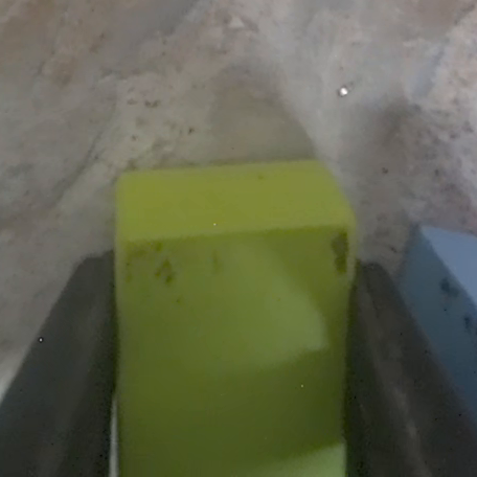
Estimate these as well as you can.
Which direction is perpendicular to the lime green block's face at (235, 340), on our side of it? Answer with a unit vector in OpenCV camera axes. x=0.15, y=0.43, z=-0.89
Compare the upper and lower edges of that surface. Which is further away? lower
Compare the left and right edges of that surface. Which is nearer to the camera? left
